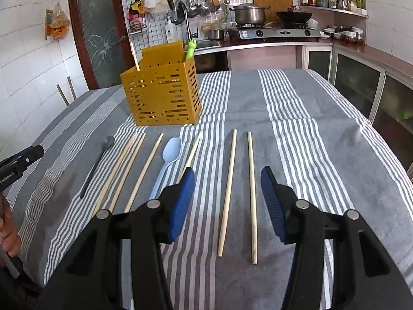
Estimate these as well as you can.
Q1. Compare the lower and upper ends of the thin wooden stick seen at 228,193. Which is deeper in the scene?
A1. upper

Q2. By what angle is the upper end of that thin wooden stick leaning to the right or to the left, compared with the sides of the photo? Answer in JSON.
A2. {"direction": "right", "degrees": 7}

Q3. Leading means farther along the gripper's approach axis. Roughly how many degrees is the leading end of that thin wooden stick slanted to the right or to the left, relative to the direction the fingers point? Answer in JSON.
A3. {"direction": "right", "degrees": 7}

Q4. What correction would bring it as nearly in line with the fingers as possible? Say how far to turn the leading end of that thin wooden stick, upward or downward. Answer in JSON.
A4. {"turn": "down", "degrees": 21}

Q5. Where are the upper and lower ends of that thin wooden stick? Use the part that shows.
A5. 235,129 and 219,256

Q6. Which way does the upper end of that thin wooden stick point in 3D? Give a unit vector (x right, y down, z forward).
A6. (0.19, -0.71, 0.68)

